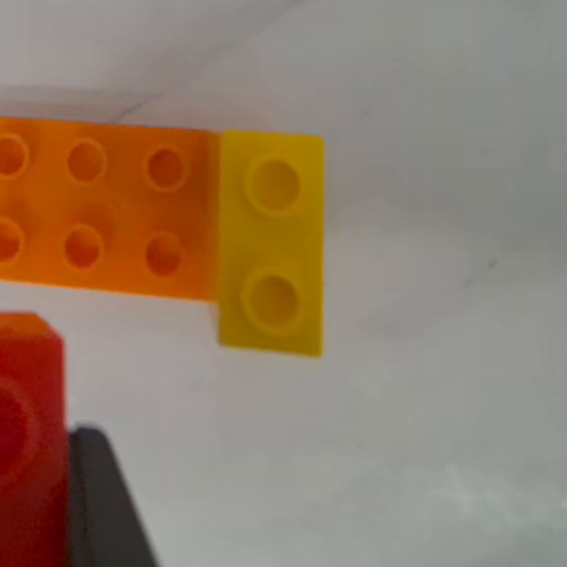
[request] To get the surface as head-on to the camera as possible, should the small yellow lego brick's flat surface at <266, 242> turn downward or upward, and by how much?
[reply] turn it 5 degrees up
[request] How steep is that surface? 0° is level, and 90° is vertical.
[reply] 1 degree
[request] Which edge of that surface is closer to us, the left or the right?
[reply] left
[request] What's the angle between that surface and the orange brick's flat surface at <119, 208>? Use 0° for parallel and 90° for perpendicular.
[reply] 2 degrees
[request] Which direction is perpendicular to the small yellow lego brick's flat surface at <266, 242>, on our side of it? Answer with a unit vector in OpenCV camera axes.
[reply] [0.17, 0.13, -0.98]
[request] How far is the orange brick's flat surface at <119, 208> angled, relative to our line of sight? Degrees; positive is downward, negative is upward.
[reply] 2
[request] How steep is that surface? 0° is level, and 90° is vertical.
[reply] 2 degrees
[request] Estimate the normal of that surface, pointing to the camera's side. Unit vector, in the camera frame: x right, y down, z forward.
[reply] [0.15, 0.10, -0.98]
